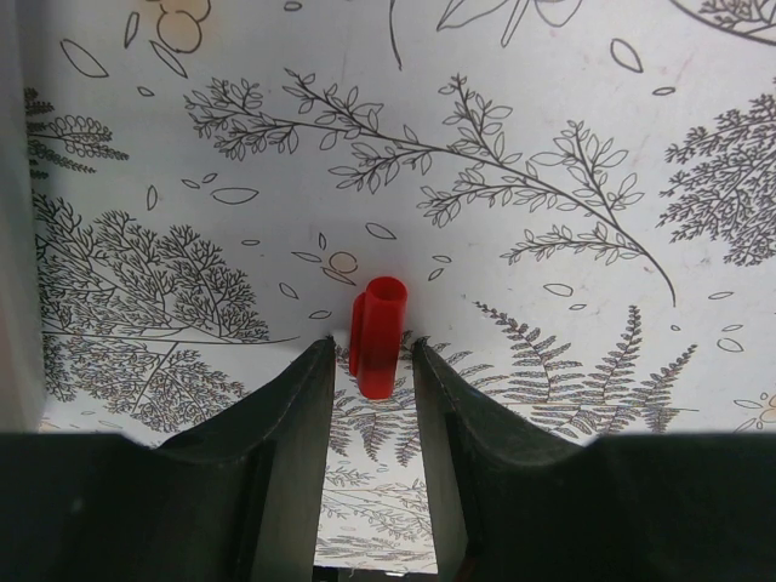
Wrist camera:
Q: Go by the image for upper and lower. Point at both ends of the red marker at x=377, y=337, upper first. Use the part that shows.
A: x=383, y=276 and x=371, y=399
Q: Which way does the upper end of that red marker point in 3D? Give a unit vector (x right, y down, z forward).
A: (0.08, -0.75, -0.66)
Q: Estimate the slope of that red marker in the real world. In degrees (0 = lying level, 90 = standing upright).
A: 1°
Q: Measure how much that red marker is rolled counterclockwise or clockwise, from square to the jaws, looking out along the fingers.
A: 4° clockwise
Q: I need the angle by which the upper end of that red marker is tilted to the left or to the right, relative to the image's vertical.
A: 5° to the right
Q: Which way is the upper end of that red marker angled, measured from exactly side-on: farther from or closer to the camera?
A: closer to the camera
